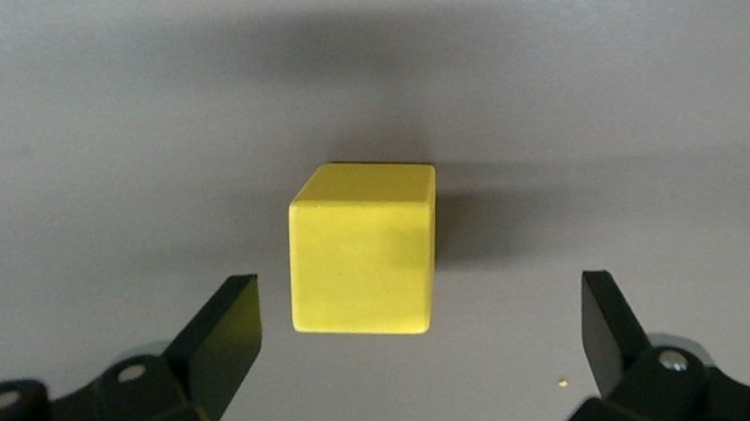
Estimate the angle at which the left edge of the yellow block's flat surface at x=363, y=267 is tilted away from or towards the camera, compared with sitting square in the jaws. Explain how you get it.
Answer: Normal (right, down, forward): x=-0.13, y=0.35, z=-0.93
Line between the fingertips: x=0.99, y=0.00, z=-0.14
Result: 0°
